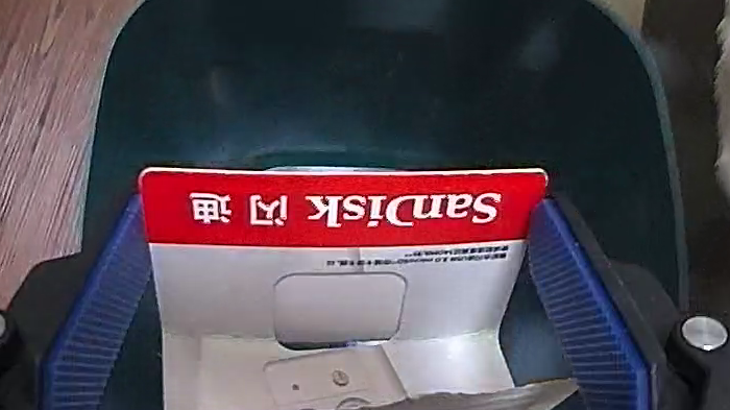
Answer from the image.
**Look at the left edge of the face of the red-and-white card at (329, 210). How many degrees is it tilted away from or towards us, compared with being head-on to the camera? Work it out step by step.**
Normal (right, down, forward): x=0.10, y=0.61, z=-0.78
Result: Towards by 4 degrees

